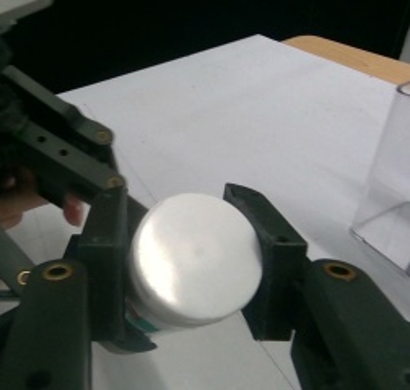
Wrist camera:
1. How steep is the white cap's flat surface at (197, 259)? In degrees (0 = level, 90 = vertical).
24 degrees
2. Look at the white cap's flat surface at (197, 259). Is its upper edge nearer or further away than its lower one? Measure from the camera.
Further away
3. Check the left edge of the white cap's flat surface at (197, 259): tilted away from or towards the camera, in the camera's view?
Towards
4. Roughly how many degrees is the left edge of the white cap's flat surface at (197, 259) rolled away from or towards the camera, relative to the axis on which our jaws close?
5 degrees towards
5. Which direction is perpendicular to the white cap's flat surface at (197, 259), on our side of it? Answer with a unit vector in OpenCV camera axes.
x=0.24, y=-0.49, z=-0.84
